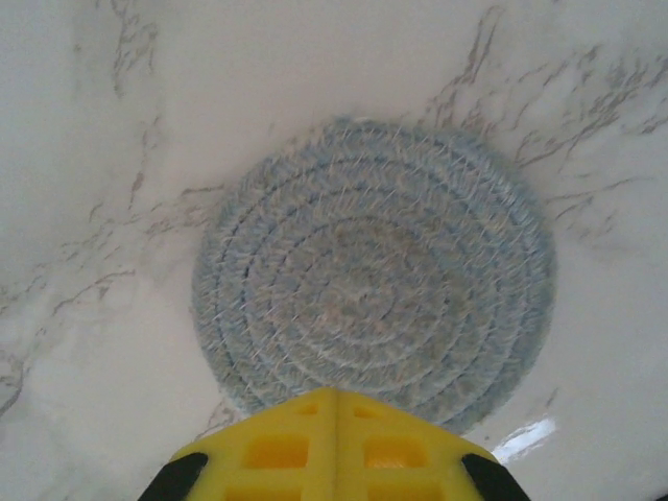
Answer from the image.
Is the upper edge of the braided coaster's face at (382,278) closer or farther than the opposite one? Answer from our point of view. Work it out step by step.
Normal (right, down, forward): x=-0.02, y=0.12, z=-0.99
Result: closer
